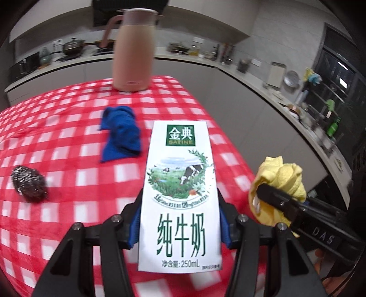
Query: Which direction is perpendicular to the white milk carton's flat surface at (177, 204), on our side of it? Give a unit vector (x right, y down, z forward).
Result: (0.06, -0.59, -0.80)
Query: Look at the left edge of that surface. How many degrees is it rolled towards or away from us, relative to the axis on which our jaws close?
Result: Towards by 1°
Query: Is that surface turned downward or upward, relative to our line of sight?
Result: Up
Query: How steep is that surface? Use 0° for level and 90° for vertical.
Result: 13°
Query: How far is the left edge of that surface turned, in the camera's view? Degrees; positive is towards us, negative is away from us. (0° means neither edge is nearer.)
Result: 1
